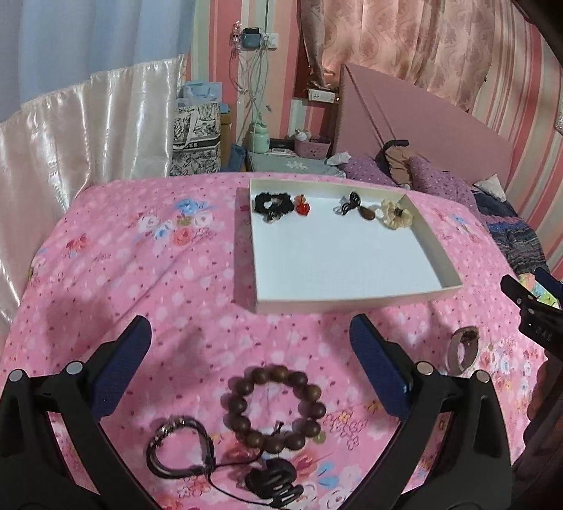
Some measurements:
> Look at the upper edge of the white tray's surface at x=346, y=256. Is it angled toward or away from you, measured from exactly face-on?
away
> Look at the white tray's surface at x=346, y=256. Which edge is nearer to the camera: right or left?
left
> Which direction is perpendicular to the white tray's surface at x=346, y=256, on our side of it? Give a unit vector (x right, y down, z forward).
(0.15, -0.65, -0.75)
